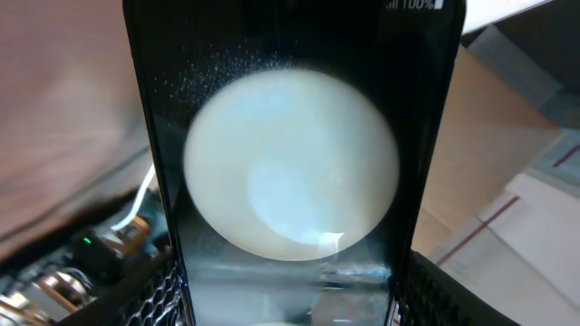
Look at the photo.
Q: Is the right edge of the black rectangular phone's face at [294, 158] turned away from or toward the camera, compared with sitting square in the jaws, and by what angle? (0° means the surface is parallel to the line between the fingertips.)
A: toward the camera by 2°
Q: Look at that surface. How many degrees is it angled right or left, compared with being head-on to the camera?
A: left by 2°
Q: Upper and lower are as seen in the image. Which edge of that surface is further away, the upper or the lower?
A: the lower edge
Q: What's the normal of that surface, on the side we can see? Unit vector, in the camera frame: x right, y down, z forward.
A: (-0.04, 0.40, -0.92)
